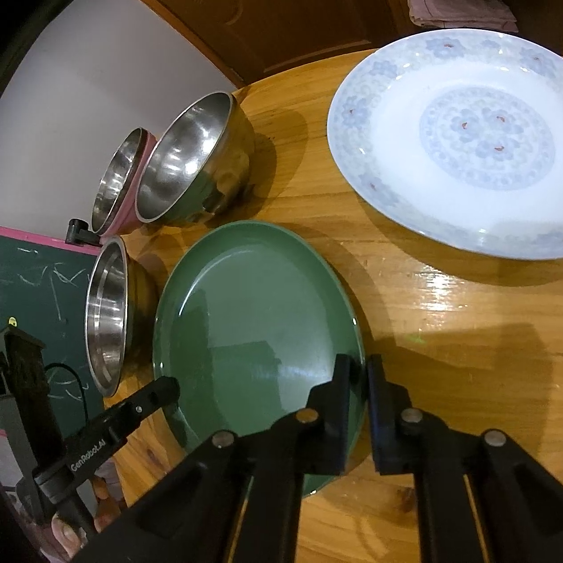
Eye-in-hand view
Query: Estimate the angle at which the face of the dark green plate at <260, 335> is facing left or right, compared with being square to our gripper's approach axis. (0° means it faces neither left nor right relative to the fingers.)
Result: Left by 20 deg.
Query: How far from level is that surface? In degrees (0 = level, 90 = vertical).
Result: 1 deg.
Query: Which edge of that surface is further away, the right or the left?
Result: The left edge.
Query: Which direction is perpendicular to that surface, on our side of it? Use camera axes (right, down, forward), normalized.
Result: [-0.56, -0.15, -0.81]
